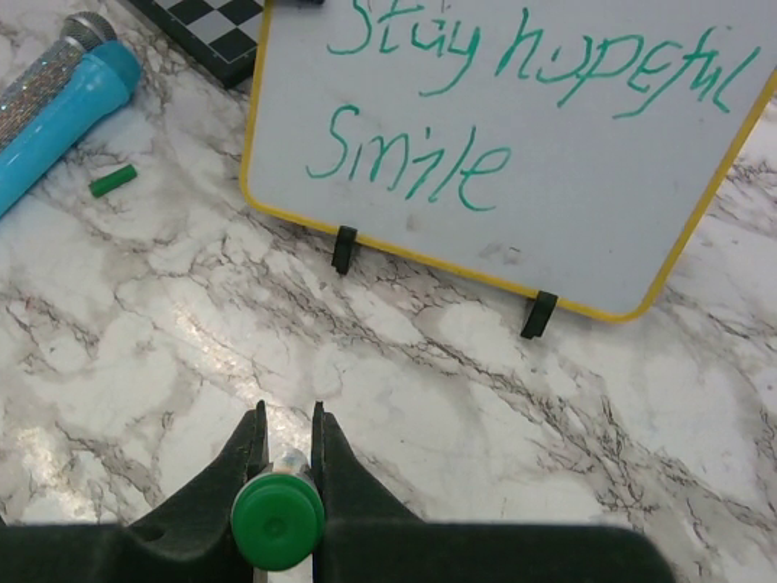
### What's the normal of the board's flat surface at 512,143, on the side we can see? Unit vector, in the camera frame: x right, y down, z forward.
(-0.12, 0.21, -0.97)

